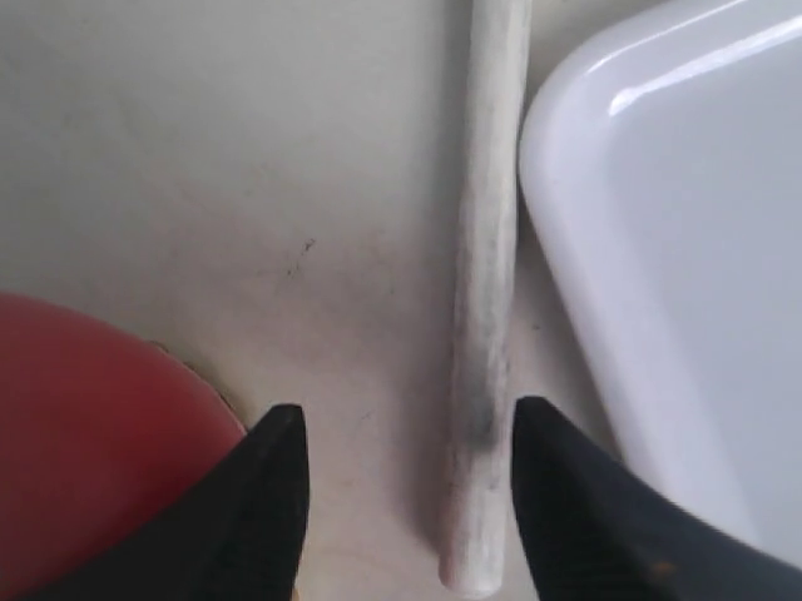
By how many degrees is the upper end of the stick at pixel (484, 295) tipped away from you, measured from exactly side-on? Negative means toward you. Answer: 5
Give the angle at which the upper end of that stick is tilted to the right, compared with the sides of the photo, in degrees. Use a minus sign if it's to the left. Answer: 3
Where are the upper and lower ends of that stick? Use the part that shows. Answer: (501, 0) and (468, 597)
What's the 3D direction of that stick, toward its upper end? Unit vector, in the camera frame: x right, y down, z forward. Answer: [0.07, -1.00, 0.06]
